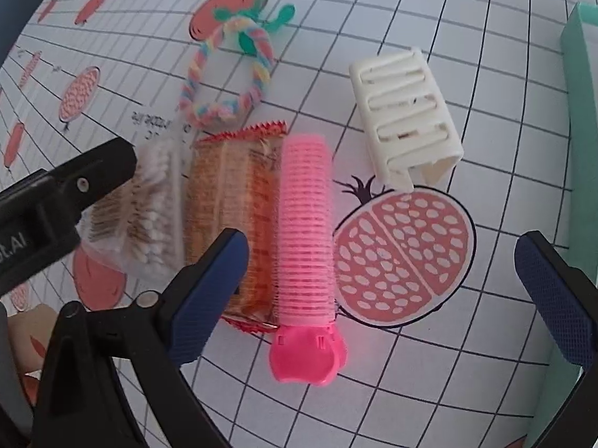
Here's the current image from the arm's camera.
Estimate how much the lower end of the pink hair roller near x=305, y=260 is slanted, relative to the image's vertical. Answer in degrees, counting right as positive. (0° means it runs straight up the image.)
-1
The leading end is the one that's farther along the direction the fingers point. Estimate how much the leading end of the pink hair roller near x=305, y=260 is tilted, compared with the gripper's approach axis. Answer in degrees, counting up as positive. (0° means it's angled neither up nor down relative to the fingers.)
49
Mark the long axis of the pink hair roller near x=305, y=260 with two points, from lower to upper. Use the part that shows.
x=308, y=384 and x=310, y=134
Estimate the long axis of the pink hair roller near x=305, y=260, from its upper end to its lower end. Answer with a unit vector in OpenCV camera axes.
x=-0.05, y=0.98, z=-0.19
